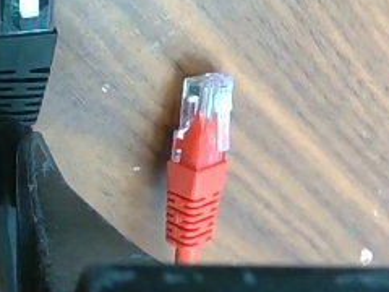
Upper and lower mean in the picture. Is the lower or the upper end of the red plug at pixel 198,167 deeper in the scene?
lower
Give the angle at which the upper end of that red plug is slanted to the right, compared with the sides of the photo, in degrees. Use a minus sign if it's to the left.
6
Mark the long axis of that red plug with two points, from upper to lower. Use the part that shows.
207,73 and 188,265
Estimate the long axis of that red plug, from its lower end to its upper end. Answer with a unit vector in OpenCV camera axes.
(0.11, -0.95, -0.30)
